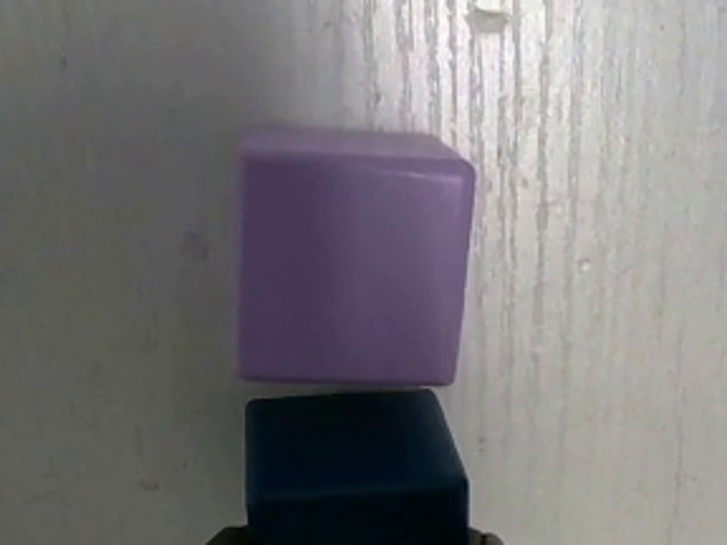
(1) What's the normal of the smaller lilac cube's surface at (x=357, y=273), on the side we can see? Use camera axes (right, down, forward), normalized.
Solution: x=0.10, y=0.23, z=-0.97
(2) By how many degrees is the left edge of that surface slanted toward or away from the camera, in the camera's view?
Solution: toward by 6 degrees
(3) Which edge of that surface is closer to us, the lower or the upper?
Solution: upper
